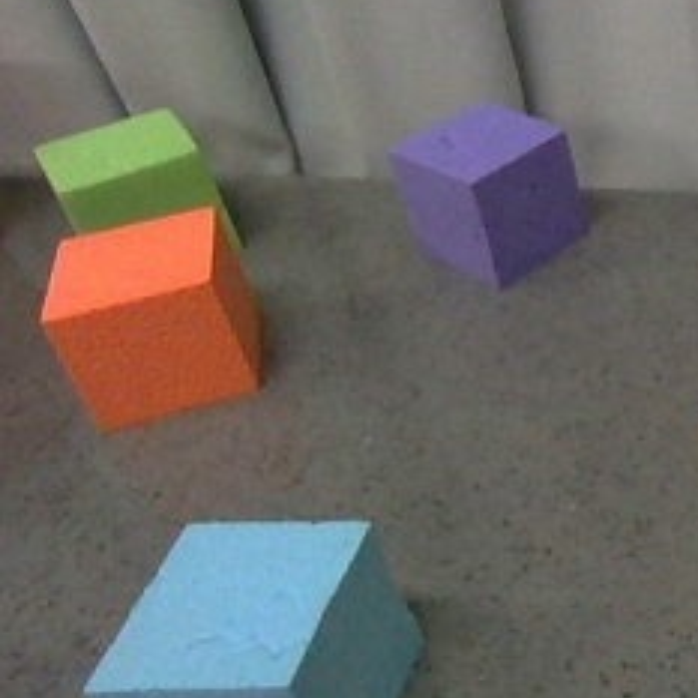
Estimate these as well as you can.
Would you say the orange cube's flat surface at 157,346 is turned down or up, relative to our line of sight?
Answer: down
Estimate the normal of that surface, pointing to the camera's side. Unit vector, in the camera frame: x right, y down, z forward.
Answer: [0.08, 0.58, -0.81]
